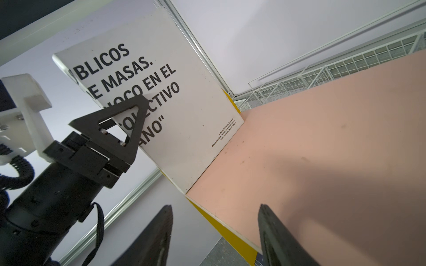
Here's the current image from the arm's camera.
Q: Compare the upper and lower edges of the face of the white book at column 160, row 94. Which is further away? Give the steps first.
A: Normal (right, down, forward): [0.45, -0.07, -0.89]
Result: upper
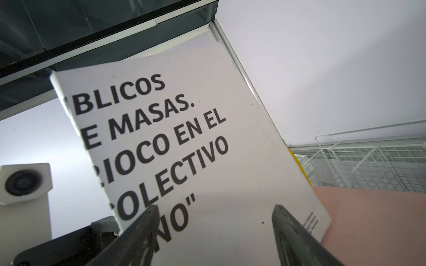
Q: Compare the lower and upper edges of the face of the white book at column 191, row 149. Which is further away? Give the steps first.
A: Normal (right, down, forward): [0.36, -0.30, -0.88]
Result: upper
